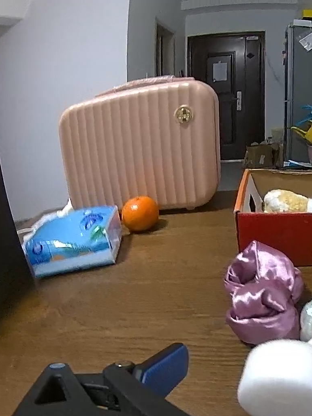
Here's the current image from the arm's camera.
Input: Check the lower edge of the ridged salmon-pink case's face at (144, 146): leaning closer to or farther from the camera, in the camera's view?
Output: farther
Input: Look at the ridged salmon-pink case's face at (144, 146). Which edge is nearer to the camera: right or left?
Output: right
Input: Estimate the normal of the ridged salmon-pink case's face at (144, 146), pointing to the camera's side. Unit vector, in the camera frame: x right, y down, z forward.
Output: (-0.26, 0.34, -0.91)
